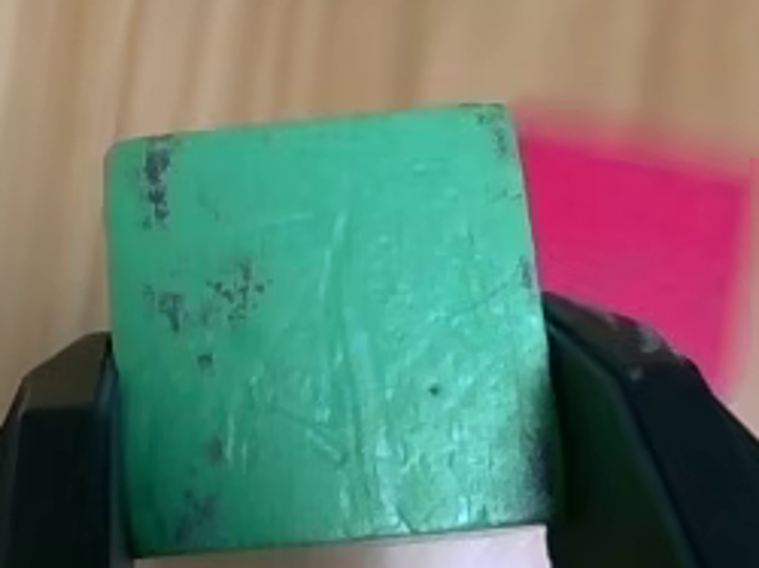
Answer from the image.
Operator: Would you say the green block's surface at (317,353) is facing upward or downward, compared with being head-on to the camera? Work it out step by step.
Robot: Normal (right, down, forward): (0.07, -0.24, -0.97)
Result: upward
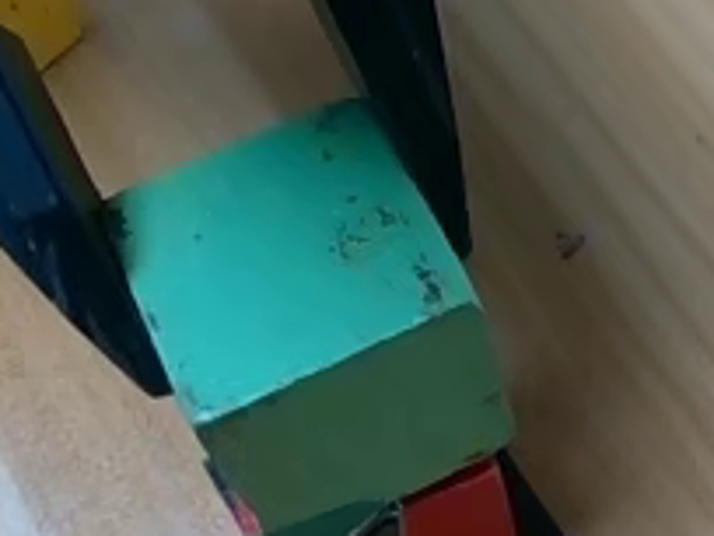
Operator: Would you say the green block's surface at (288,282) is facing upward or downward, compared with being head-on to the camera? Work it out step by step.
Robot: Normal (right, down, forward): (-0.18, -0.59, -0.79)
Result: upward
